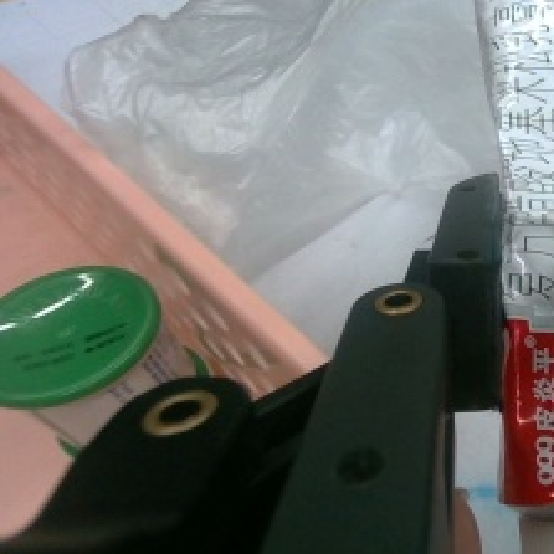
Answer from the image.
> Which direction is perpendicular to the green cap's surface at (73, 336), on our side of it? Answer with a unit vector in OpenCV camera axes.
[-0.22, -0.54, -0.81]
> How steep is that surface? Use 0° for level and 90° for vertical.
3°
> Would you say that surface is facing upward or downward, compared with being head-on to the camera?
upward
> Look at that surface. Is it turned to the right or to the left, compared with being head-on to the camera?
to the left
